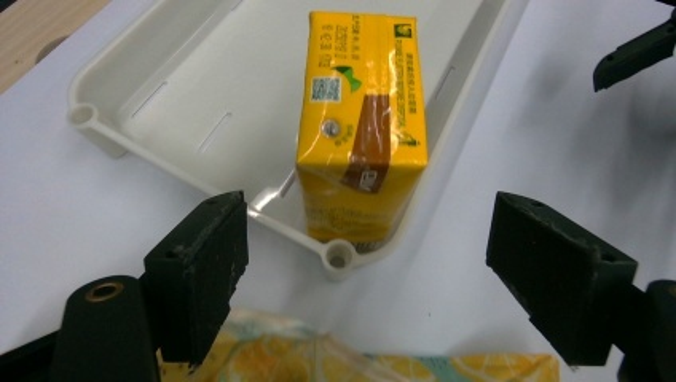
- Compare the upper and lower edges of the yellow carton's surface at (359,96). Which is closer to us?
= lower
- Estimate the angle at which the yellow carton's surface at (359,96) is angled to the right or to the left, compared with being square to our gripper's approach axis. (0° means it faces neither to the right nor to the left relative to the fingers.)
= right by 2 degrees
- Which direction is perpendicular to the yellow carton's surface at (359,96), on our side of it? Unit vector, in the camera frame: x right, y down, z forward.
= (0.02, -0.36, -0.93)
